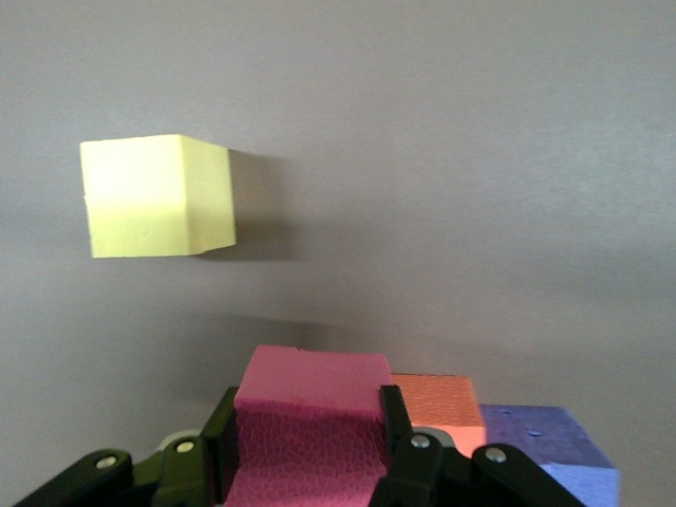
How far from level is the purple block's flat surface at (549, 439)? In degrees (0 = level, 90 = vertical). 89°
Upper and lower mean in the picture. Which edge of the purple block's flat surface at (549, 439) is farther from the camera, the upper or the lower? upper
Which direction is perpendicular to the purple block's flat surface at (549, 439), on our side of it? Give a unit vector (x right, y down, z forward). [-0.03, -0.99, -0.10]
